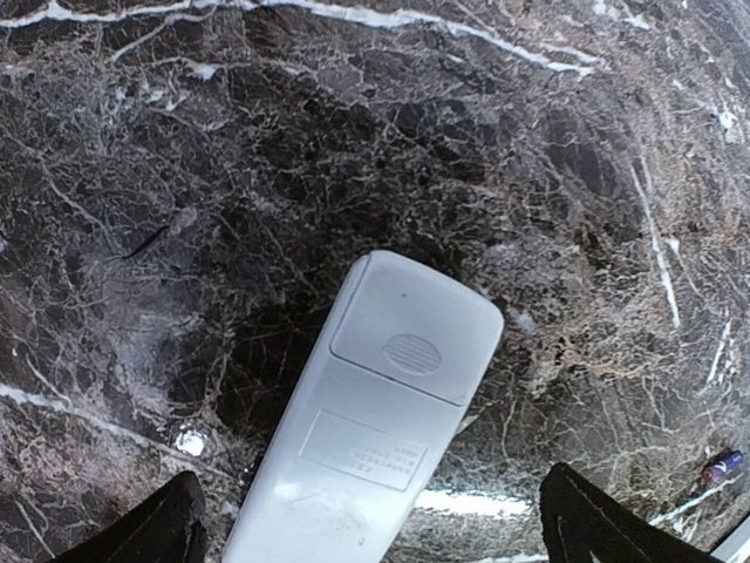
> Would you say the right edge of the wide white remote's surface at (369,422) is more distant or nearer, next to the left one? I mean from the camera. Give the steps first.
Normal (right, down, forward): (0.20, 0.05, -0.98)
Result: more distant
